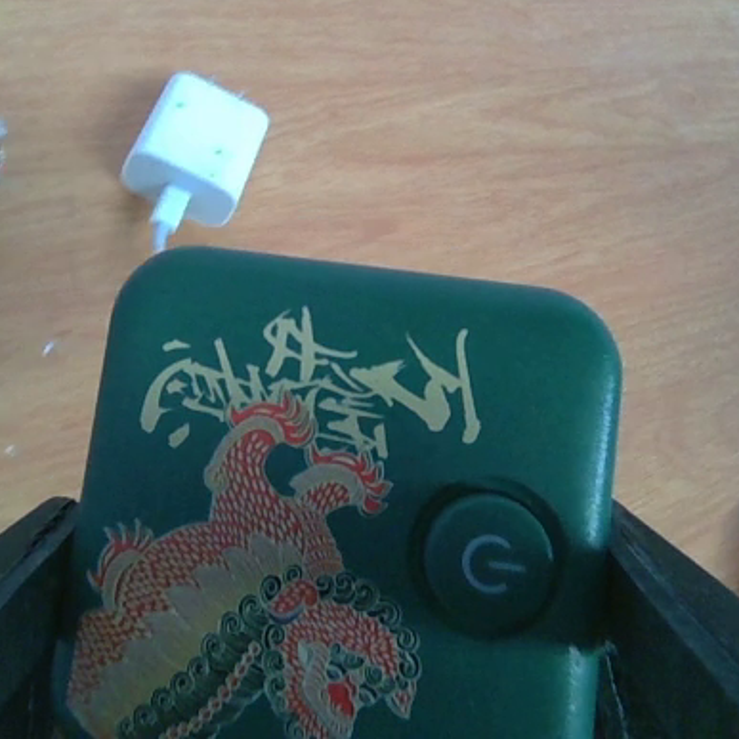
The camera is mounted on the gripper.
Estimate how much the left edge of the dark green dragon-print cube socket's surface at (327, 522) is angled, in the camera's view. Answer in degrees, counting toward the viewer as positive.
-4

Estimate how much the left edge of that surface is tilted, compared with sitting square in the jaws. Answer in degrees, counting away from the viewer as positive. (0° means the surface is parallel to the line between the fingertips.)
3

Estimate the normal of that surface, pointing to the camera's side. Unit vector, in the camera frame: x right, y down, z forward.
x=-0.01, y=-0.06, z=-1.00

